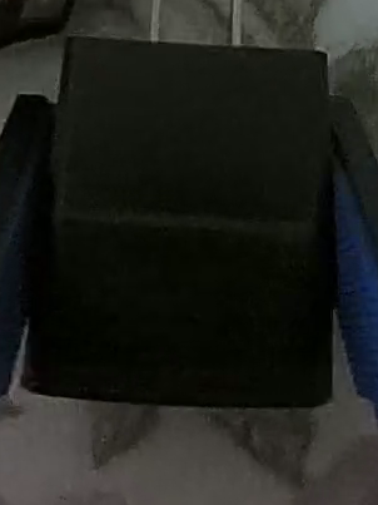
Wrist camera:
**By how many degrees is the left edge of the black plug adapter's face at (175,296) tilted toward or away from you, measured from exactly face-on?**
4 deg away from me

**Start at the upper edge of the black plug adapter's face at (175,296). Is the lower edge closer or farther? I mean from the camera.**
Farther

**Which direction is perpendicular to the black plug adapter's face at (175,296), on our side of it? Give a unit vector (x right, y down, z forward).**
[-0.06, 0.16, -0.99]

